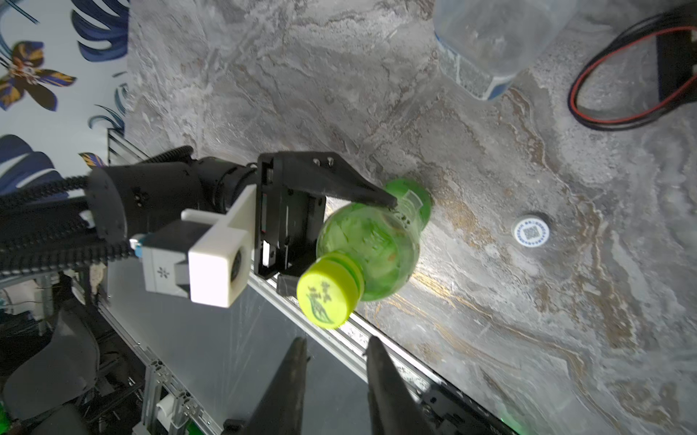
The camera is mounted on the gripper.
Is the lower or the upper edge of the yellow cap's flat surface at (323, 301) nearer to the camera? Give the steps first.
Normal (right, down, forward): [-0.35, 0.16, -0.92]
Result: upper
